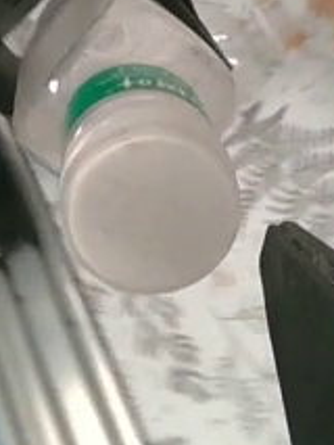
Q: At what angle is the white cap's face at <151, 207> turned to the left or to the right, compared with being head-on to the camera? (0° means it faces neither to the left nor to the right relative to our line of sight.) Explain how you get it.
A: Normal (right, down, forward): [0.09, 0.32, -0.94]
Result: To the right by 4 degrees
